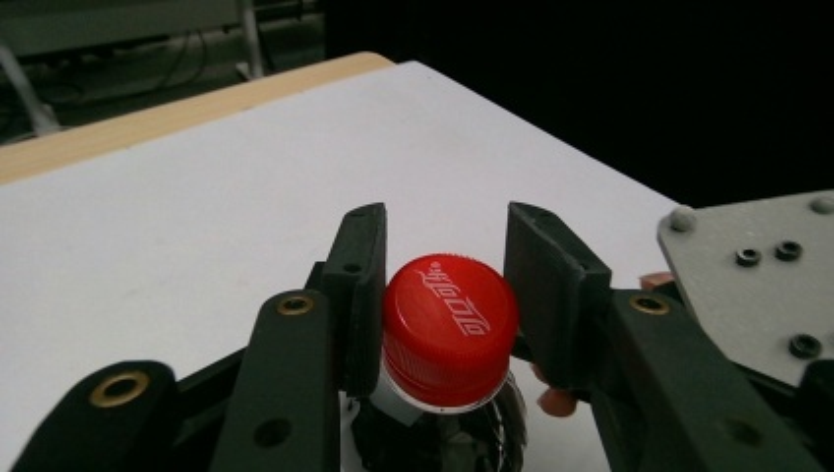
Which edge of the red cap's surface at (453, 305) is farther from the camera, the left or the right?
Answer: right
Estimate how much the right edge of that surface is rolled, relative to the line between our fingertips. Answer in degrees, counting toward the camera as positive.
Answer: -4
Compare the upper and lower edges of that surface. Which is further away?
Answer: upper
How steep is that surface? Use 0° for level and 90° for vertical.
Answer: 5 deg
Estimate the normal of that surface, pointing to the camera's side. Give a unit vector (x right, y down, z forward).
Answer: [0.07, -0.75, -0.66]
